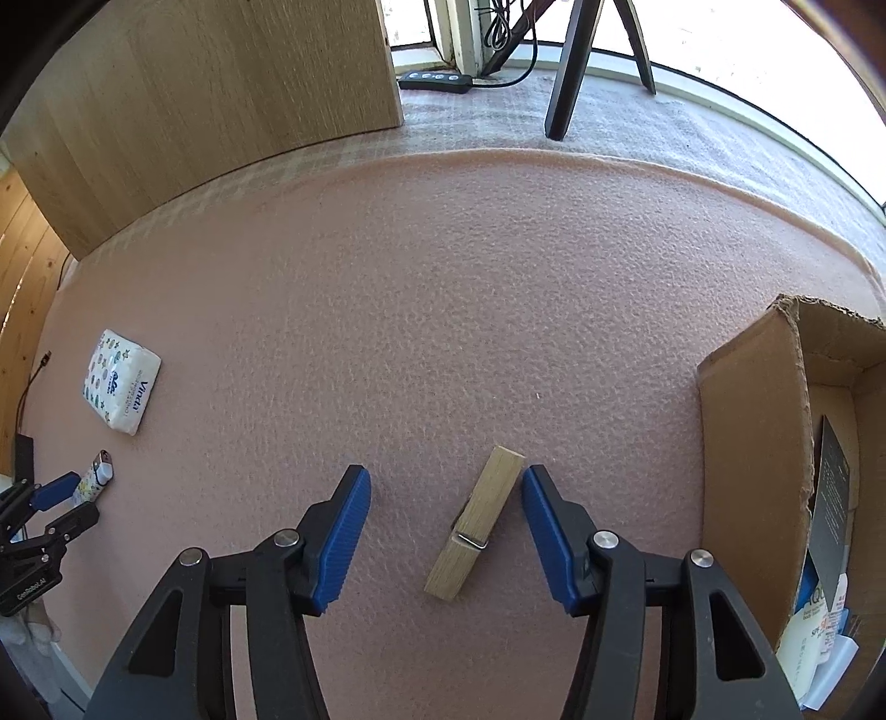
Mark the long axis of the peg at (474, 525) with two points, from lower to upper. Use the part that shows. (436, 598) and (510, 449)
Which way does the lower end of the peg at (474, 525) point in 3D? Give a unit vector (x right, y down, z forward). [-0.42, 0.88, -0.23]
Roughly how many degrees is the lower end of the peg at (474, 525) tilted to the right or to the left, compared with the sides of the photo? to the left by 26 degrees
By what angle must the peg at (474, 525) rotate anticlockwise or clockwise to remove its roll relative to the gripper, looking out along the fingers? turn it anticlockwise by 27 degrees
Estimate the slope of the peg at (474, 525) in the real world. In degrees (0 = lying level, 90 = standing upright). 3 degrees
